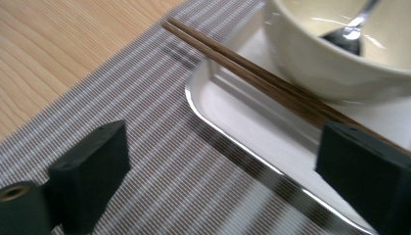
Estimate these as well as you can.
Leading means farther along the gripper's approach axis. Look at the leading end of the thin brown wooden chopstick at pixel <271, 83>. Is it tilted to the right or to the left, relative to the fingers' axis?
Left.
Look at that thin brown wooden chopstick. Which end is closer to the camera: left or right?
Right.
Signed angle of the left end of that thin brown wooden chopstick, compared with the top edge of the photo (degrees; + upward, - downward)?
29
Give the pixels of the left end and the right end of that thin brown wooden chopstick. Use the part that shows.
<163, 23> and <405, 159>
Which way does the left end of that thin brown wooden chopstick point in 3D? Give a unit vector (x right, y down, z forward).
x=-0.78, y=-0.54, z=0.30
